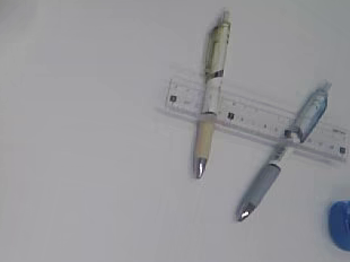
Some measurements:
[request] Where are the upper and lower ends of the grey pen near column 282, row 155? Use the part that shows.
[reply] column 330, row 84 and column 237, row 219
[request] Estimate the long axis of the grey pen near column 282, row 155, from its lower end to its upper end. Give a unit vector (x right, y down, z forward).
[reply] x=0.51, y=-0.73, z=0.46
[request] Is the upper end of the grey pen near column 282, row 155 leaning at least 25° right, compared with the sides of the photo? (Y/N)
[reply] Y
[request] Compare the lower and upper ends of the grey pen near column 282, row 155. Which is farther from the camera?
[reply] The upper end.
